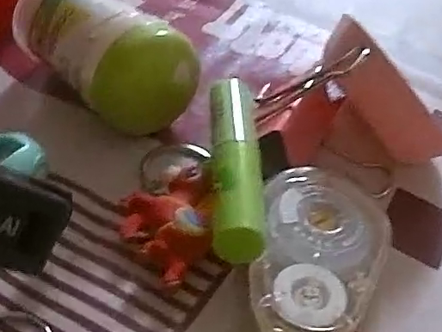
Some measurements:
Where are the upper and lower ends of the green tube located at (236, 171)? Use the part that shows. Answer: (232, 78) and (239, 264)
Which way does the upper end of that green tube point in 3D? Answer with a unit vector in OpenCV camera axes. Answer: x=0.00, y=-0.67, z=0.74
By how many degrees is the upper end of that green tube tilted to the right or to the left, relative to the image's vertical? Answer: 2 degrees left.
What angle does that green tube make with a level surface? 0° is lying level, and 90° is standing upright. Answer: 1 degree.
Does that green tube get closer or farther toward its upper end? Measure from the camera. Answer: Farther.
